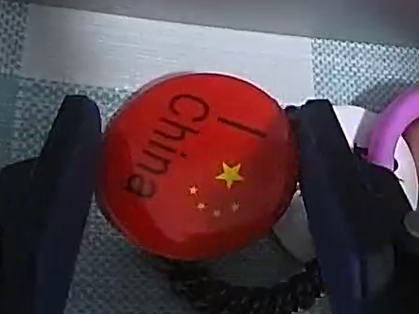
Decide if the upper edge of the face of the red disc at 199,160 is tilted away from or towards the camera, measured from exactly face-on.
Away from the camera.
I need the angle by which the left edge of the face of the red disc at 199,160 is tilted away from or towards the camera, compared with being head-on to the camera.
4° away from the camera.
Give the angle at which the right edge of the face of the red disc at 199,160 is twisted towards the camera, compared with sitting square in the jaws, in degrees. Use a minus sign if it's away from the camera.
5
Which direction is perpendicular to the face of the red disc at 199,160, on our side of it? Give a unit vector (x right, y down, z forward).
(-0.05, -0.34, -0.94)
